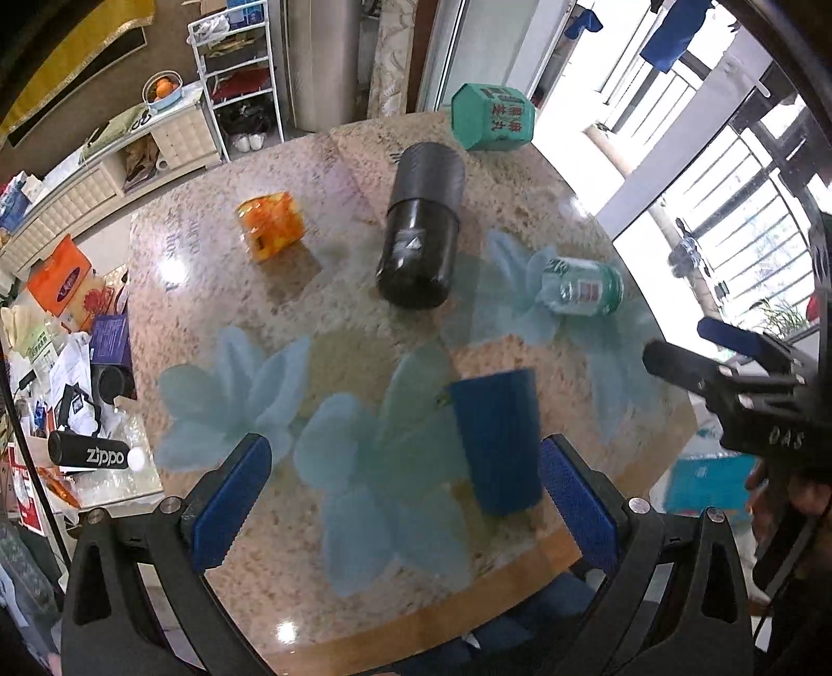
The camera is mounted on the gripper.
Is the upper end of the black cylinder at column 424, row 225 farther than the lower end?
Yes
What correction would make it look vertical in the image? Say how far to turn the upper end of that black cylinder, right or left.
Turn it left by 8 degrees
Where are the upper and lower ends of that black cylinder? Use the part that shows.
column 435, row 141 and column 413, row 310
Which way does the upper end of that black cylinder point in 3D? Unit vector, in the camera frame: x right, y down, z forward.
x=0.12, y=-0.96, z=0.24
